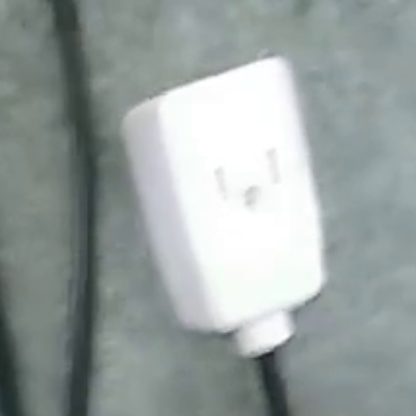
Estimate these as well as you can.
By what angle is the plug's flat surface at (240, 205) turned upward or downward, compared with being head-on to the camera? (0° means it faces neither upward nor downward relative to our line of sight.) 8 degrees up
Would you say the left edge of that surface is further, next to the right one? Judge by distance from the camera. no
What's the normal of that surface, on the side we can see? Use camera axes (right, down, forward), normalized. (0.46, -0.12, -0.88)
